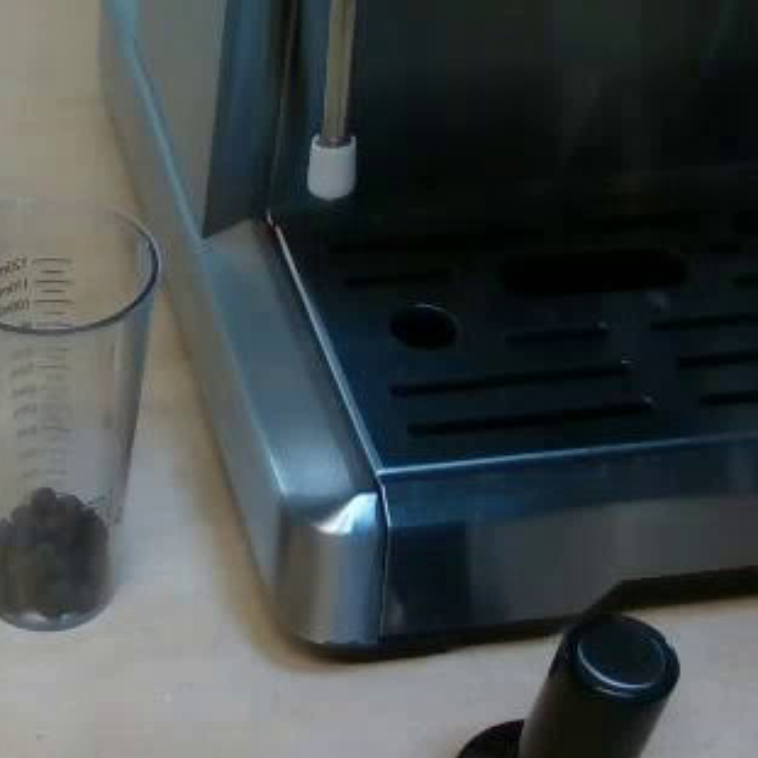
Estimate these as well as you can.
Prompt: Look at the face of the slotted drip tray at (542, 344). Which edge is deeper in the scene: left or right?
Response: the right edge

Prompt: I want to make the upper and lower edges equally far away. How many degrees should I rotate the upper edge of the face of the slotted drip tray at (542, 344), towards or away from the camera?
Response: turn it towards the camera by 51°

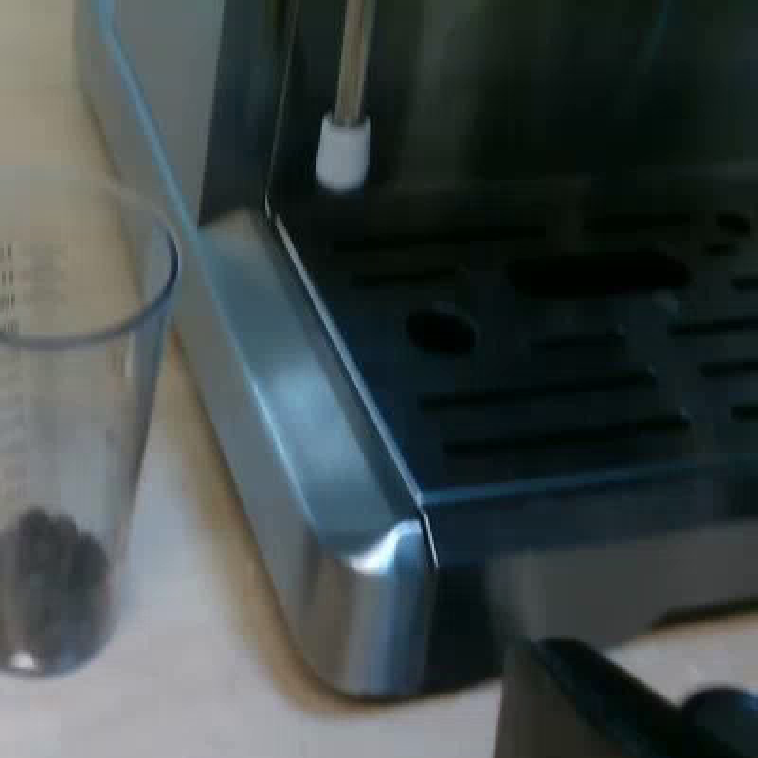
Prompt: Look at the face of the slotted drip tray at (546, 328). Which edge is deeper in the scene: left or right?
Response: the right edge

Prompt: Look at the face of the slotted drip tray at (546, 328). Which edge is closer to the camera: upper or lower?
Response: the lower edge

